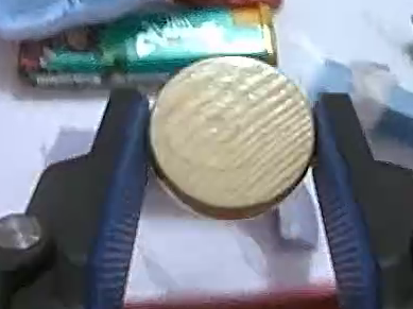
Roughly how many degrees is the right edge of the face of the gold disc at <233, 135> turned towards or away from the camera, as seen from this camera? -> Away by 4 deg
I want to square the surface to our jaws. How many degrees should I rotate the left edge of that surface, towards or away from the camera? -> Turn it away from the camera by 2 deg
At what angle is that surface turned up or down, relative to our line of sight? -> Up by 13 deg
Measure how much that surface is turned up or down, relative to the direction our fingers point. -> Up by 45 deg
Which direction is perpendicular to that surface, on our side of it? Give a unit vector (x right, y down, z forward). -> (0.02, -0.19, -0.98)
